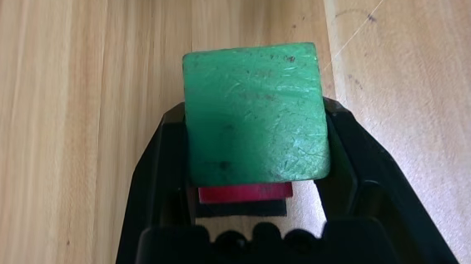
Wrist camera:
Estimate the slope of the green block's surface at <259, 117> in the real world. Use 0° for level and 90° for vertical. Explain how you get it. Normal (right, down, forward): (-0.01, -0.10, -0.99)
Up: (-0.05, -0.13, -0.99)
Result: 3 deg
